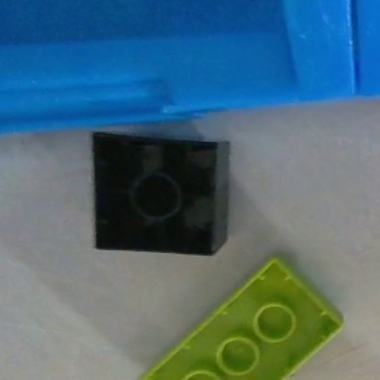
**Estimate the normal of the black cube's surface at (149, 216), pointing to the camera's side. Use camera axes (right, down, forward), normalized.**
[-0.27, 0.11, -0.96]

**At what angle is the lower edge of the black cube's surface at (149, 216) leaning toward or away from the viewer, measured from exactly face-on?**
Away from the viewer by 9 degrees.

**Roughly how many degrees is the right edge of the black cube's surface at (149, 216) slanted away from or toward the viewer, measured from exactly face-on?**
Toward the viewer by 19 degrees.

